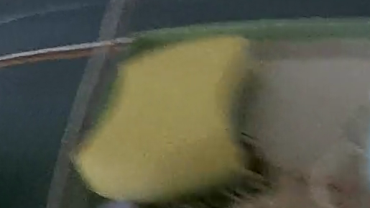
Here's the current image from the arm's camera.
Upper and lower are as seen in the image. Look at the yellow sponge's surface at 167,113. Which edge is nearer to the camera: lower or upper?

lower

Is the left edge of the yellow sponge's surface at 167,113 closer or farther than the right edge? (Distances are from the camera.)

farther

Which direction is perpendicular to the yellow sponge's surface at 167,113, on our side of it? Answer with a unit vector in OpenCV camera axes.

[-0.34, -0.73, -0.59]

